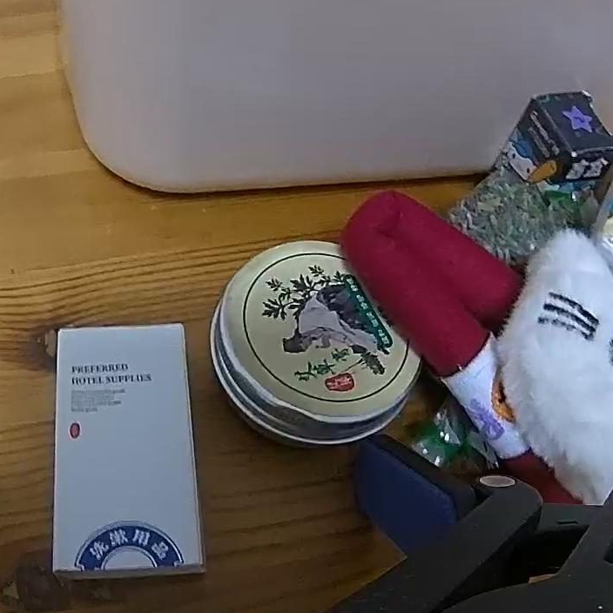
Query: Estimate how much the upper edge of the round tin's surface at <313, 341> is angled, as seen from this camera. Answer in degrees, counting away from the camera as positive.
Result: 28
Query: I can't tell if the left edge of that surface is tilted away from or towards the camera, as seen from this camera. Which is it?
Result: Towards.
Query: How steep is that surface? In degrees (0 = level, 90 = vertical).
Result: 4 degrees.
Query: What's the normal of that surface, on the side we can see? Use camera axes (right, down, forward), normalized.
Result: [0.18, -0.51, -0.84]
